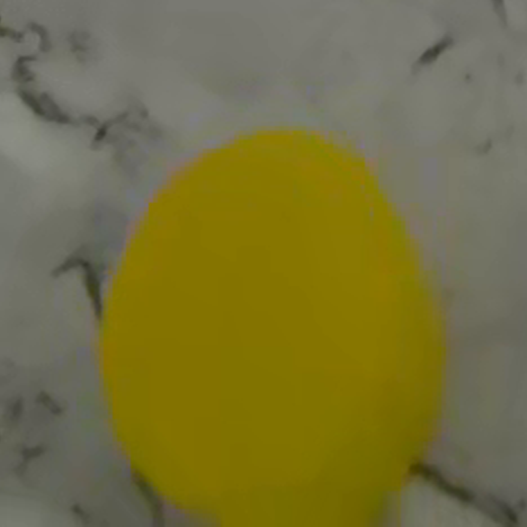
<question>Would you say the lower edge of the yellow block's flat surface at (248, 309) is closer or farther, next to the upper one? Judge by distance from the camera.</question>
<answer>closer</answer>
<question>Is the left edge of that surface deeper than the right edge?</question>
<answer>yes</answer>
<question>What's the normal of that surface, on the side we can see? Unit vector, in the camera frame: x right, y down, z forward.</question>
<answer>(-0.24, -0.18, -0.95)</answer>
